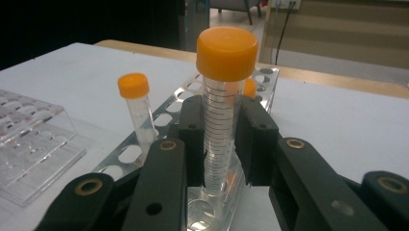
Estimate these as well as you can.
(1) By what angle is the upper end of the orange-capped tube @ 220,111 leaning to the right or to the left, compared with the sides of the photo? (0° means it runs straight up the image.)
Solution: To the right by 4°
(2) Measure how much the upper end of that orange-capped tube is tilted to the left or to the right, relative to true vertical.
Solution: To the right by 1°
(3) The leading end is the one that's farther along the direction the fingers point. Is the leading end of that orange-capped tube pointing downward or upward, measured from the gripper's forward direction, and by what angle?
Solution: Downward by 63°
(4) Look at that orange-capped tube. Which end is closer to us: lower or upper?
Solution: The upper end
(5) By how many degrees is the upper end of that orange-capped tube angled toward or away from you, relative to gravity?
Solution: Toward me by 7°
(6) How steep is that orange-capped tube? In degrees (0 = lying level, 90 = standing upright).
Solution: 83°
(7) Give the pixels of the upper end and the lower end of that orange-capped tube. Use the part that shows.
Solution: 226,27 and 214,195
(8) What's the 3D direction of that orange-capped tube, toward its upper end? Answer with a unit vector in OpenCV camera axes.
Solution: [0.00, -0.70, -0.71]
